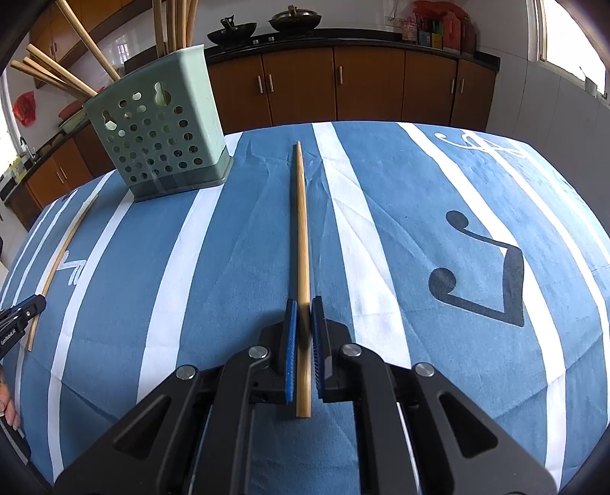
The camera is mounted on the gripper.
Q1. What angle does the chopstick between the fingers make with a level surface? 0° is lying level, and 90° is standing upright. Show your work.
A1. Ends: upper (300, 141); lower (306, 417)
Axis, lower to upper (right, down, forward): (-0.02, -0.77, 0.64)
Up: (-0.08, -0.64, -0.76)
Result: 0°

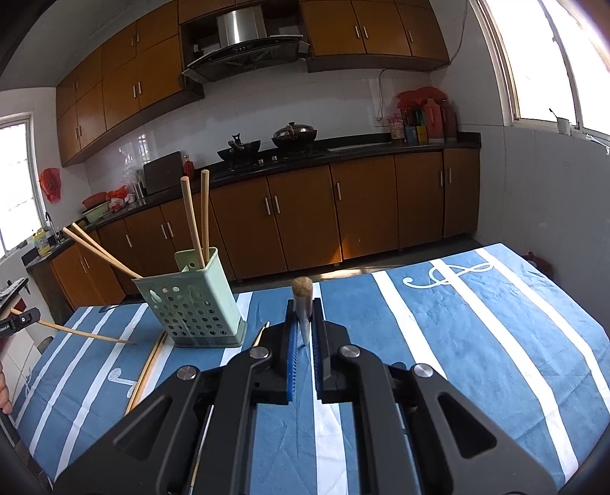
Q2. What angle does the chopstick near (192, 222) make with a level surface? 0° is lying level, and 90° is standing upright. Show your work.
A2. Ends: lower (202, 268); upper (184, 176)
Axis, upper to lower (right, down, forward): (-0.15, 0.71, 0.69)
Up: (-0.16, -0.89, -0.42)
Result: 64°

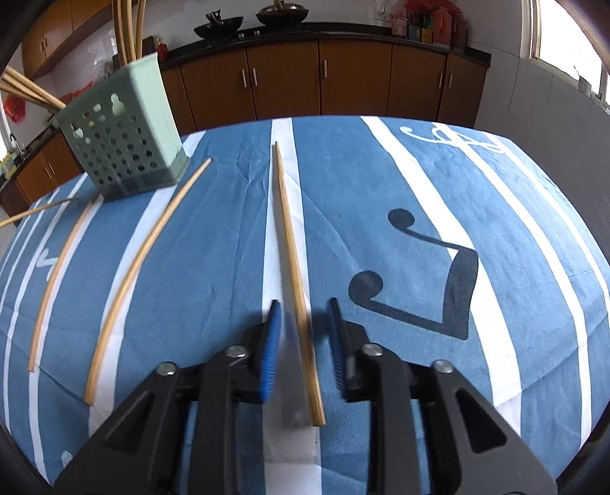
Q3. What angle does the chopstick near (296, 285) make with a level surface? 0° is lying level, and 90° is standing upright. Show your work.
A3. Ends: lower (320, 426); upper (276, 141)
Axis, upper to lower (right, down, forward): (0.15, 0.76, -0.63)
Up: (-0.04, -0.62, -0.79)
Result: 1°

